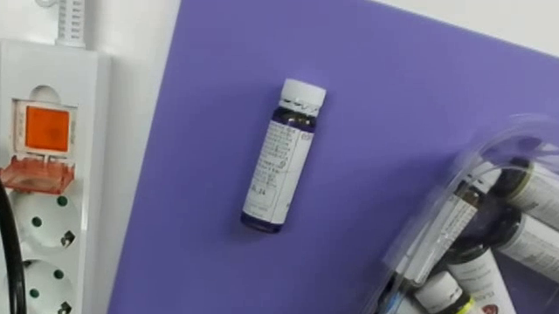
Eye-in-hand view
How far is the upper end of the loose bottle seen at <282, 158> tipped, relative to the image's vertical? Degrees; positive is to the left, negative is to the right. -17
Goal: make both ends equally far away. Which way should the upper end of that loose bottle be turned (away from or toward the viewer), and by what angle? turn it 6 deg away from the viewer
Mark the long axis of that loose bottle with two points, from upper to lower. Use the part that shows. <305, 82> and <260, 229>
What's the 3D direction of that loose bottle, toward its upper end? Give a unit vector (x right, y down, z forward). [0.29, -0.95, -0.11]
